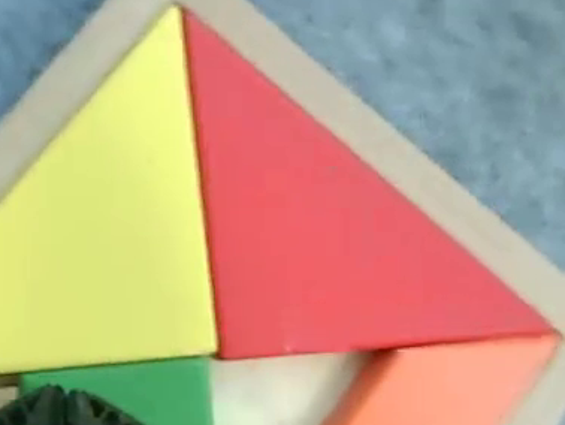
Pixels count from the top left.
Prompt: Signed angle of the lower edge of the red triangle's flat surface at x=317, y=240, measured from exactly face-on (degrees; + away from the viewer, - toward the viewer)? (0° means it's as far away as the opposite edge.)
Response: -8

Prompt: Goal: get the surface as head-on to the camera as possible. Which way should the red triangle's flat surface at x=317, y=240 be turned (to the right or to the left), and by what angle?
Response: Turn it 23° to the left

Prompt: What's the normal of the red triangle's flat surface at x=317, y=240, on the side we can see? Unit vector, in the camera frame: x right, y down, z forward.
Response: x=0.35, y=-0.17, z=-0.92

